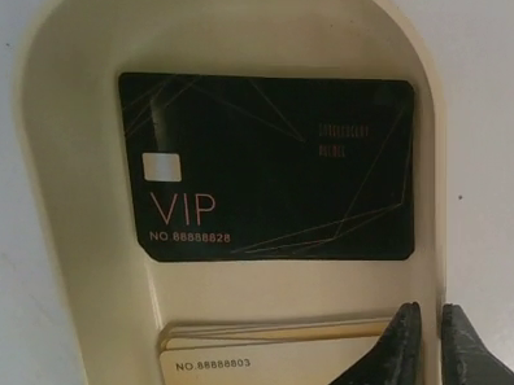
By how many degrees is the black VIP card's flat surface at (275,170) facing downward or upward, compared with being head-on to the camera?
13 deg downward
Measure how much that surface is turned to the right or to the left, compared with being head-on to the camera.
13 deg to the left
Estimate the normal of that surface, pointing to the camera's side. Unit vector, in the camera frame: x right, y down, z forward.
(-0.24, 0.26, -0.94)
